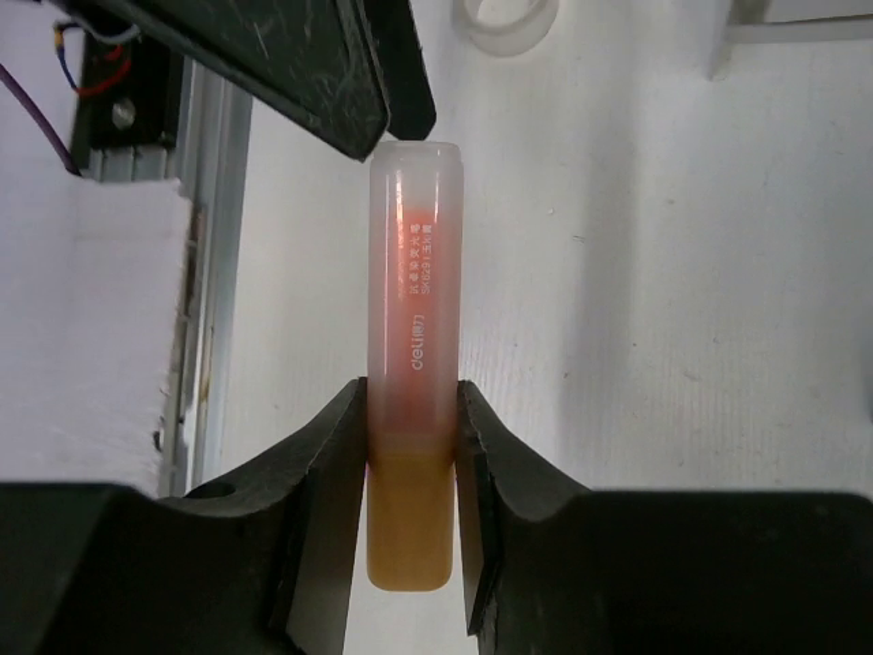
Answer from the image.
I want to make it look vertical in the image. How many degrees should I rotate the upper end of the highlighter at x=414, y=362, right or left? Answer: Turn it left by 1°.
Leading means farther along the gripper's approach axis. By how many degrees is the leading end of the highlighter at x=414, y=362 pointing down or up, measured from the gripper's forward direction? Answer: Up by 43°.
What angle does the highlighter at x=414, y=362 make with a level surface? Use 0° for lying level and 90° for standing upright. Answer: 8°.
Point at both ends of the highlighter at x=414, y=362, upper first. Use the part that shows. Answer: x=418, y=142 and x=410, y=590
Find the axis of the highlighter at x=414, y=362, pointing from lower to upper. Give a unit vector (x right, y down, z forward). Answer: [0.02, -1.00, -0.05]
